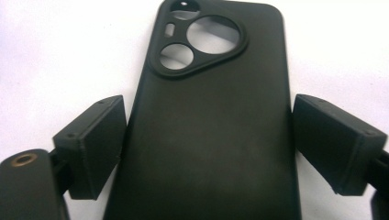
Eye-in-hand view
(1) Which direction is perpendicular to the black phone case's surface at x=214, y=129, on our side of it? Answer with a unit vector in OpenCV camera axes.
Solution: x=0.00, y=-0.43, z=-0.90
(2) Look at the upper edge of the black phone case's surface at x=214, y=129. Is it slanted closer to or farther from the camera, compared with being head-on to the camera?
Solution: Farther from the camera.
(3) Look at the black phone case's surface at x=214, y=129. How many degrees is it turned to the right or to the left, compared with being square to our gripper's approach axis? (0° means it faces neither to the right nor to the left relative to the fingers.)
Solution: 1 deg to the left.
